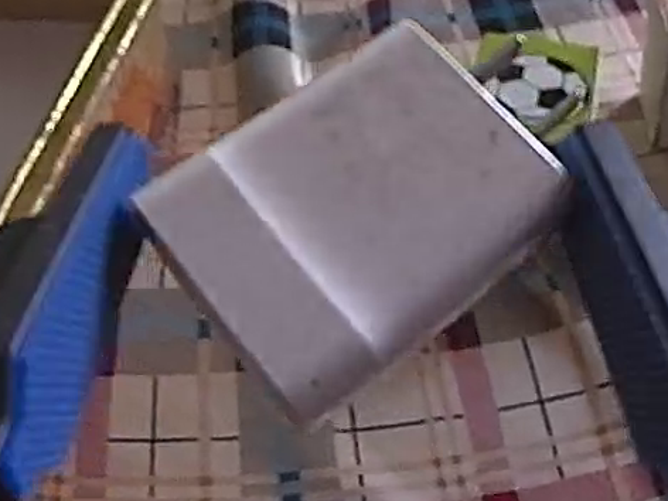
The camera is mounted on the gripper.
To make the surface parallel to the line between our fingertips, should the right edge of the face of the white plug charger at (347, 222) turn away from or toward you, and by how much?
Turn it 5° toward me.
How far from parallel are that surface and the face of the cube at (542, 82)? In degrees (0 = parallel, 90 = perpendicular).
22°.
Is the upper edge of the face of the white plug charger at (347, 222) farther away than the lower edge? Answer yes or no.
Yes.
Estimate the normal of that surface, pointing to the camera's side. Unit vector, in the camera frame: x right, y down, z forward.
x=0.08, y=-0.31, z=-0.95
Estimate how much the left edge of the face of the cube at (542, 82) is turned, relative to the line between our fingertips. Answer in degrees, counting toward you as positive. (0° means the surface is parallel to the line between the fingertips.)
-3
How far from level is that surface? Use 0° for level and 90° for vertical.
2°.
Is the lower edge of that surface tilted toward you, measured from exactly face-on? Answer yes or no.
Yes.
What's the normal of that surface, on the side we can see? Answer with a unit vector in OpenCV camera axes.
x=-0.06, y=-0.63, z=-0.78
